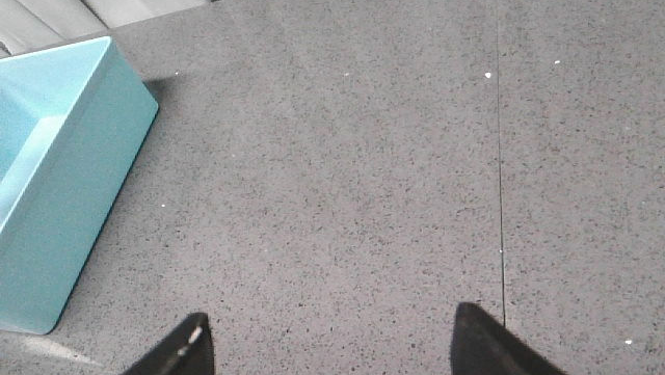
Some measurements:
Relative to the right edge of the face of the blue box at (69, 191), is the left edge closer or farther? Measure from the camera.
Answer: Closer.
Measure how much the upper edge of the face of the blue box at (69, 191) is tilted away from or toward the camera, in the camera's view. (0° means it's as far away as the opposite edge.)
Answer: Toward by 1°.
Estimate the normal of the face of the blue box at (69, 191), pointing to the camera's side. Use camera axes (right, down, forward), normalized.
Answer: [0.94, 0.02, -0.34]
